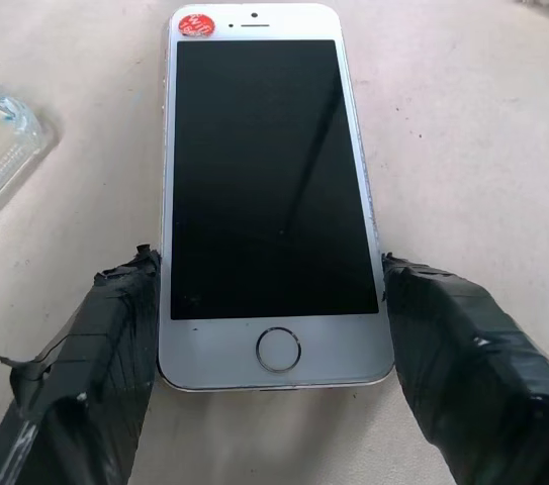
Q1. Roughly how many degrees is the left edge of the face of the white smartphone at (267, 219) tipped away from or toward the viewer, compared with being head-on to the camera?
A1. Toward by 6 deg.

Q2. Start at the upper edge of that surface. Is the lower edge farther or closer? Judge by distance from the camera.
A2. Closer.

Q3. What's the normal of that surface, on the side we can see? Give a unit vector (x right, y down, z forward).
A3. x=0.11, y=-0.37, z=-0.92

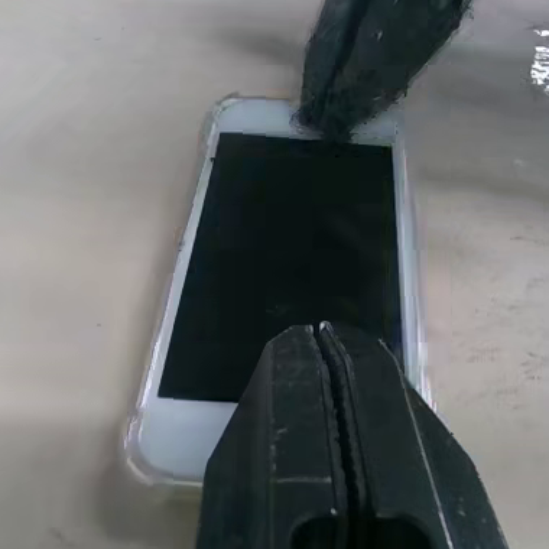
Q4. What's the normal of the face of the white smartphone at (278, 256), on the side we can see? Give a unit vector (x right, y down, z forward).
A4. x=0.03, y=-0.62, z=-0.78

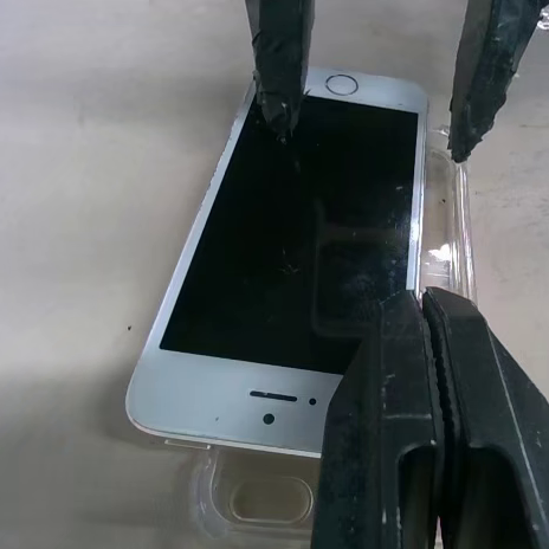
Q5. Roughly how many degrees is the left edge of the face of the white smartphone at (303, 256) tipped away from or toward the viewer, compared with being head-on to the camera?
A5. Away by 2 deg.

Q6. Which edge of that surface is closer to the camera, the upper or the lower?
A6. Lower.

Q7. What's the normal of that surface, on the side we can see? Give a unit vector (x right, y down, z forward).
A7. x=-0.08, y=-0.53, z=-0.85

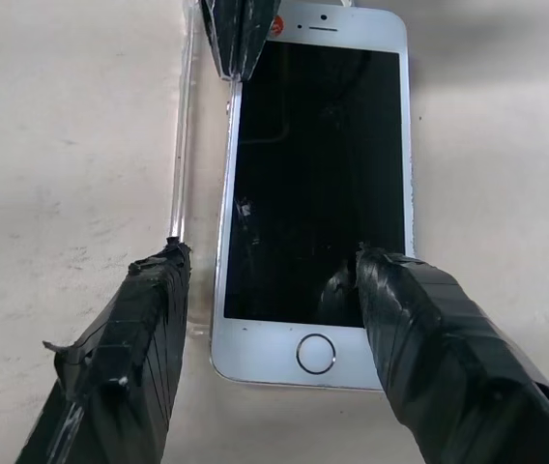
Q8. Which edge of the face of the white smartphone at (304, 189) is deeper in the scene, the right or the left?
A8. Right.

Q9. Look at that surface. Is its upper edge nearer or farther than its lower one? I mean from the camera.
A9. Farther.

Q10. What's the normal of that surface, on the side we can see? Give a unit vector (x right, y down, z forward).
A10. x=0.14, y=-0.24, z=-0.96

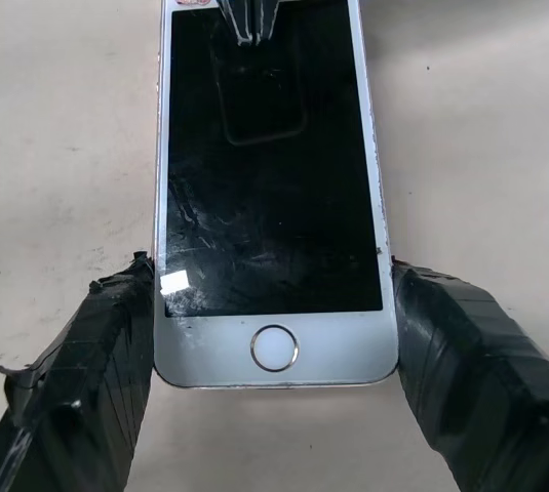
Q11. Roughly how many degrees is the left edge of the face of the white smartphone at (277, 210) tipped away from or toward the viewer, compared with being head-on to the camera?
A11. 0 deg.

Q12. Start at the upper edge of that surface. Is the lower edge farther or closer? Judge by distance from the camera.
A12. Closer.

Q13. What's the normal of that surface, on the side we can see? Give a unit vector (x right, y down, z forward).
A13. x=0.00, y=-0.24, z=-0.97

